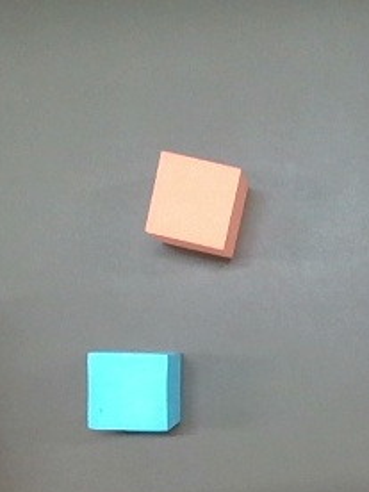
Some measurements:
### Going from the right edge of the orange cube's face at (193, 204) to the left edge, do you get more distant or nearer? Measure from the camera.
More distant

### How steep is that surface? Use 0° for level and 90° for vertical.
2 degrees

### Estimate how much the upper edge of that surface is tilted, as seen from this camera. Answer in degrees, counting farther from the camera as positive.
11

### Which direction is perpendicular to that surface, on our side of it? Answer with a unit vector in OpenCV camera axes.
[-0.19, -0.13, -0.97]

